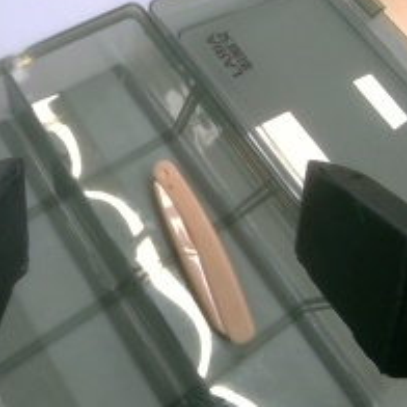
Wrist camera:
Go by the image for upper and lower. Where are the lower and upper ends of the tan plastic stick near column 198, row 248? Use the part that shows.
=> column 241, row 343 and column 159, row 162
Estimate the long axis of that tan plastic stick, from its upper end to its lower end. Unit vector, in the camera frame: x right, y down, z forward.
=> x=0.42, y=0.90, z=-0.10
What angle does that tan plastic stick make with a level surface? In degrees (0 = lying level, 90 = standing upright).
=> 4 degrees
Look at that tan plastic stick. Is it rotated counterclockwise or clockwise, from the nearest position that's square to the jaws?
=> counterclockwise
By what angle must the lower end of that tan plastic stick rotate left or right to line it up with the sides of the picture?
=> turn it 24 degrees left
